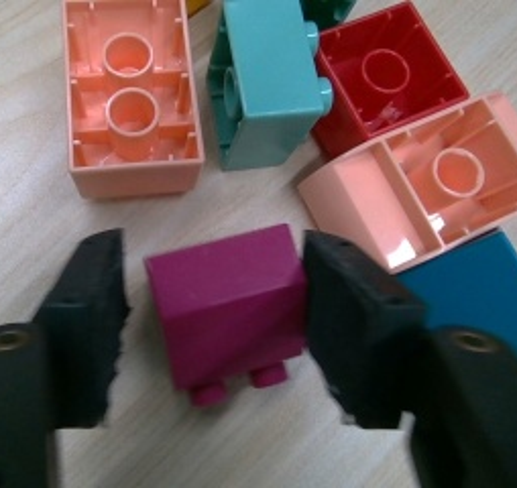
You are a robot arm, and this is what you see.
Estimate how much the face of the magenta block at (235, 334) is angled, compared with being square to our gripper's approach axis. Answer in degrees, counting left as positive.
-11
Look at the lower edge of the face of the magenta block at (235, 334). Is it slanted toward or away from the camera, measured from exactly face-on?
Away.
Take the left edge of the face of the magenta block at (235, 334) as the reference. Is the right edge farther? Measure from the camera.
Yes.
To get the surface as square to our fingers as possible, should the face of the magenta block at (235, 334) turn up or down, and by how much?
Turn it 11° up.
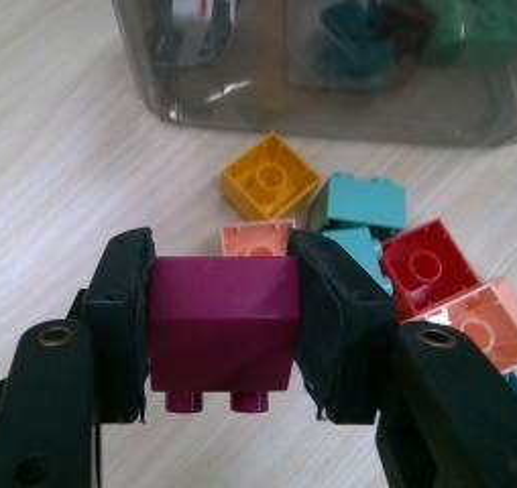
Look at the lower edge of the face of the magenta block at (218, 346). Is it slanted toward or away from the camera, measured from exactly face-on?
Away.
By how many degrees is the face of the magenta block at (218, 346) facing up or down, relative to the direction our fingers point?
8° down.
